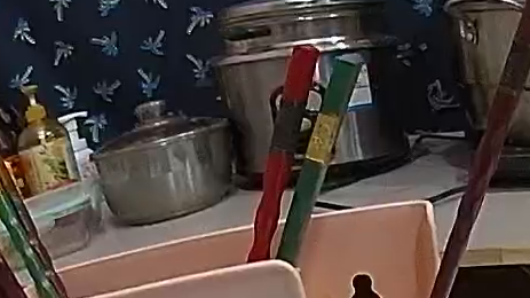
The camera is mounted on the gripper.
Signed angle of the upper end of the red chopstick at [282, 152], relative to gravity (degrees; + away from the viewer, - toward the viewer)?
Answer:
-6
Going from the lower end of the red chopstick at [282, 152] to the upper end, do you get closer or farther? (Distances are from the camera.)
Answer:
closer
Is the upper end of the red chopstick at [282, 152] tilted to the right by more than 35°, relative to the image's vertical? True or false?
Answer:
false
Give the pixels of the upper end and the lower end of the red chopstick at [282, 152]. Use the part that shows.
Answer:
[308, 44] and [257, 262]
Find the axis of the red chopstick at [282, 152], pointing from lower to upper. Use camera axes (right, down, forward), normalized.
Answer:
x=0.19, y=-0.96, z=-0.23
